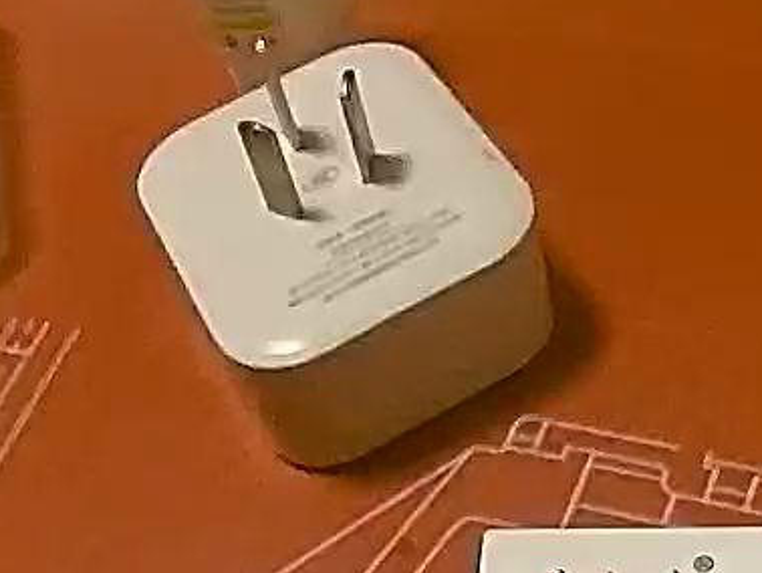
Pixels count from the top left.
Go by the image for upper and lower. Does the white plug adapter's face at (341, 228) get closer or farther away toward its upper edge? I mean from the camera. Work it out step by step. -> Normal (right, down, forward): [-0.24, -0.64, -0.73]
Result: farther away
